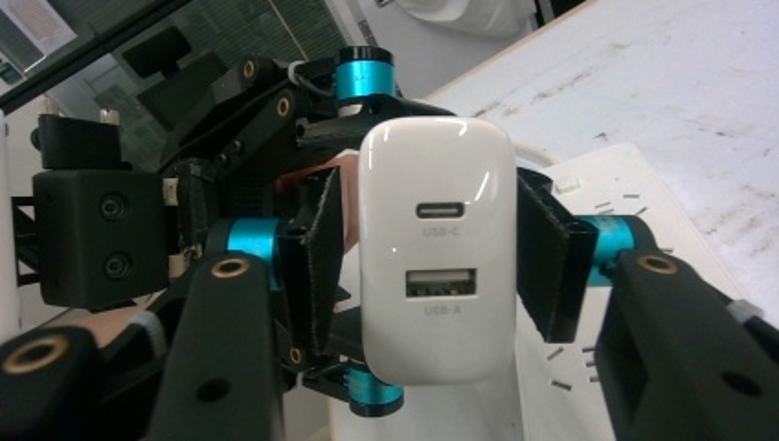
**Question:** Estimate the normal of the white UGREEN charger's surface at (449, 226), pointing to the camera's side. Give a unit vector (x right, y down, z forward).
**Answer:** (0.16, 0.04, -0.99)

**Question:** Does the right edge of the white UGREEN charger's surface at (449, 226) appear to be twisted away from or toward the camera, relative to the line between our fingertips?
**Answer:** Away from the camera.

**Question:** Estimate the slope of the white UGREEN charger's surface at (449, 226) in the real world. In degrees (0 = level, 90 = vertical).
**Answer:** 68°.

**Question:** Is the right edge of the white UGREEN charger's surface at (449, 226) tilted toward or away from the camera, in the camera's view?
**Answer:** Away from the camera.

